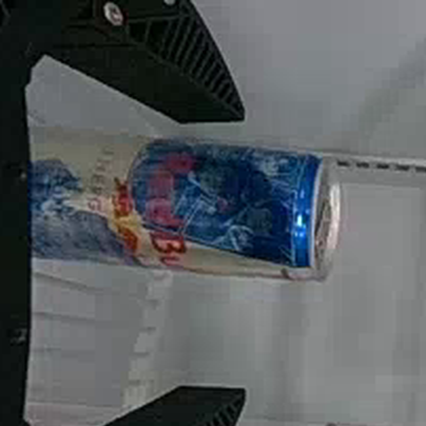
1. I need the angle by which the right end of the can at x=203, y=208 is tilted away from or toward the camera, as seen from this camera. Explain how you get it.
Ends: right x=339, y=223; left x=30, y=189
Axis, left to right (right, down, forward): [0.91, 0.09, -0.40]
Result: 27 deg toward the camera
